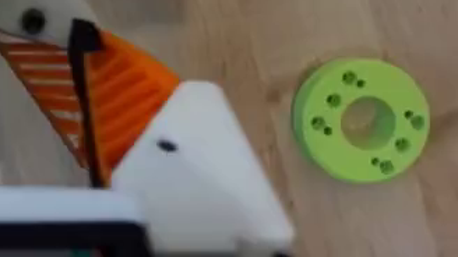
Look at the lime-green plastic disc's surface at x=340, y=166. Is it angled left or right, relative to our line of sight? Right
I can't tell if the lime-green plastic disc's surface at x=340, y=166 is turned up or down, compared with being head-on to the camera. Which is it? Down
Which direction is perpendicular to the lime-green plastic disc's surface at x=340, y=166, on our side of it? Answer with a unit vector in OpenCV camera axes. (0.34, 0.25, -0.91)
